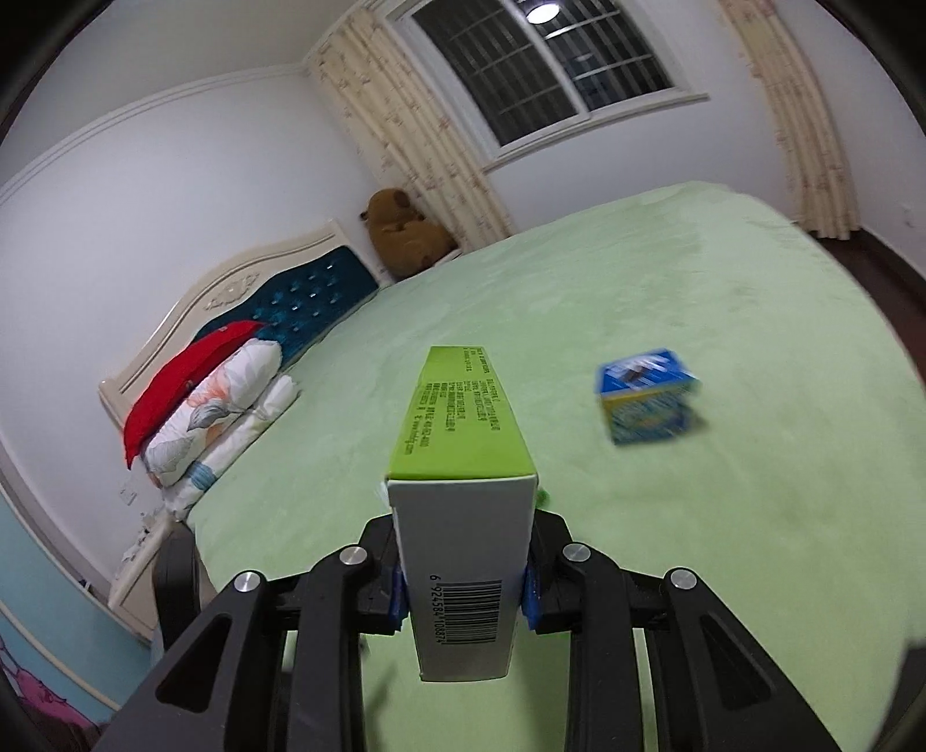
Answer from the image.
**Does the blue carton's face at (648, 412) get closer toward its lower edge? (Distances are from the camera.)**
No.

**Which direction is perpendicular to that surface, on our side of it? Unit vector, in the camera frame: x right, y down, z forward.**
x=-0.32, y=0.56, z=-0.77

